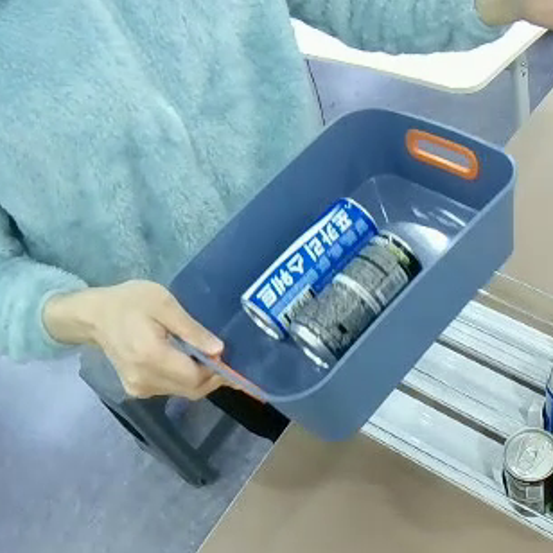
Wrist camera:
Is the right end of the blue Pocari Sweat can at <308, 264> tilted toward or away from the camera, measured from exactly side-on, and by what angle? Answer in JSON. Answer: {"direction": "away", "degrees": 14}
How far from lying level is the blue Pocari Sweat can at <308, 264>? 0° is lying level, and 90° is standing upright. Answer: 1°
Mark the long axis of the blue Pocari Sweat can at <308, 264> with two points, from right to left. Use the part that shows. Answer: <367, 212> and <252, 318>
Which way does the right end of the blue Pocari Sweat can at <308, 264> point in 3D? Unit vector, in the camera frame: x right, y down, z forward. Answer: [0.72, -0.67, 0.19]
